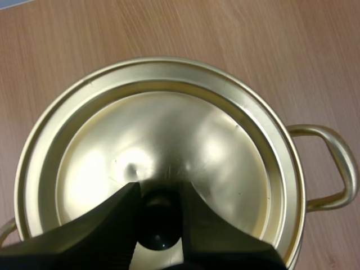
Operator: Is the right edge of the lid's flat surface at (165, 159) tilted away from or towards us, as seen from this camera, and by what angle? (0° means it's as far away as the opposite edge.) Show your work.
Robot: Normal (right, down, forward): (-0.02, -0.01, -1.00)
Result: 5° towards
